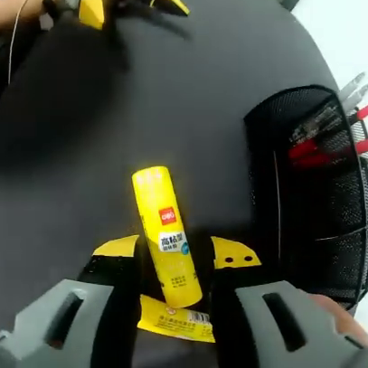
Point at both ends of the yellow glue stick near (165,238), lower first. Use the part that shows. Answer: (187,306) and (146,168)
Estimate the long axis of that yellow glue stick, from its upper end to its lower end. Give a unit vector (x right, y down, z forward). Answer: [0.27, 0.96, -0.10]
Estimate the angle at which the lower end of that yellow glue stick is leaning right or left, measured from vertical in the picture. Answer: Right by 16°
